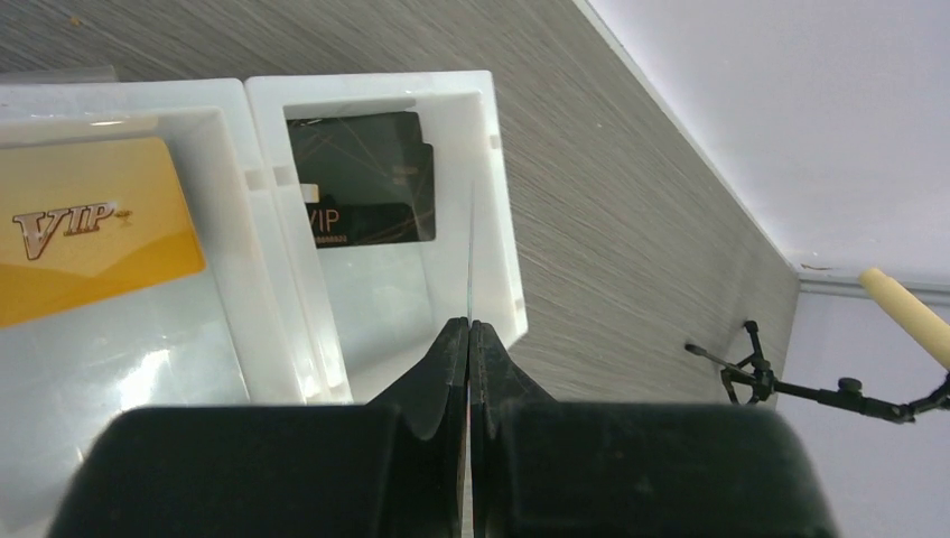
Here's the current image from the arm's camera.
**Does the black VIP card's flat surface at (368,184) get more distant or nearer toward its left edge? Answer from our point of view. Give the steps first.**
Normal (right, down, forward): [0.65, 0.13, -0.75]
Result: nearer

